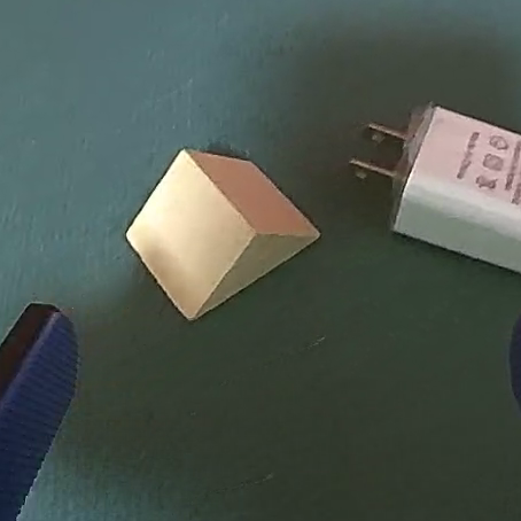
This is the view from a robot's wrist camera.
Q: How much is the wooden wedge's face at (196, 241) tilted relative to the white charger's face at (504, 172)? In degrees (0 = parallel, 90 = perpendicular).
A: 42°.
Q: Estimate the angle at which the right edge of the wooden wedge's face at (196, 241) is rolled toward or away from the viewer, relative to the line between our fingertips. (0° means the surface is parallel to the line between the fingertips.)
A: Toward by 32°.
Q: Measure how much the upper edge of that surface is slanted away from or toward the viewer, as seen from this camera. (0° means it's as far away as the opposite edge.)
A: Away by 3°.
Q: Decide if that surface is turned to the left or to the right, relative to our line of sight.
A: Left.
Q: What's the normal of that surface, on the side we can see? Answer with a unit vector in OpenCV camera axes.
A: (-0.56, -0.01, -0.83)
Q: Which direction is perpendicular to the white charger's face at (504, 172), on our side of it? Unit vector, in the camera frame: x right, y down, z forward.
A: (-0.02, -0.47, -0.88)
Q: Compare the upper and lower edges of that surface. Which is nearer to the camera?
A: Lower.
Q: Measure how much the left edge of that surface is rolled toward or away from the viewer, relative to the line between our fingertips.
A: 0°.
